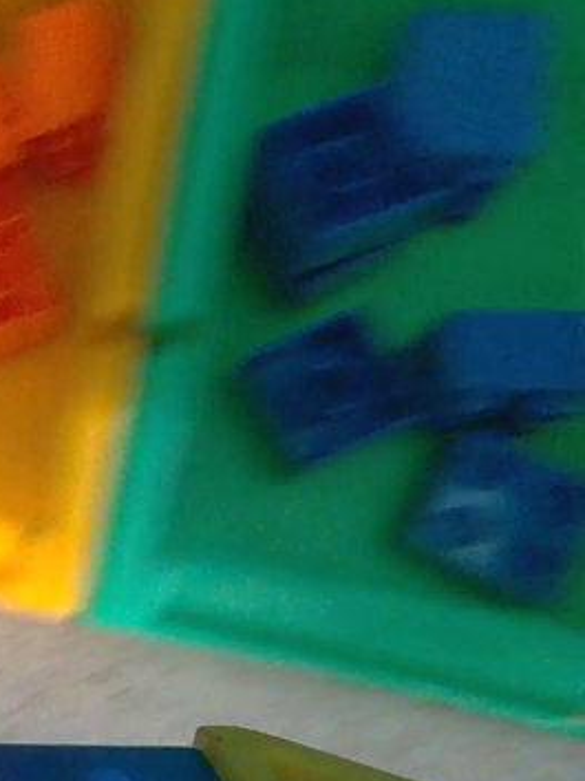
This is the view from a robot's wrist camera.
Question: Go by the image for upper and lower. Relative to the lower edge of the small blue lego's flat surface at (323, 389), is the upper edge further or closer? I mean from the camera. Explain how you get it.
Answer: Normal (right, down, forward): (0.18, -0.19, -0.96)
Result: Further

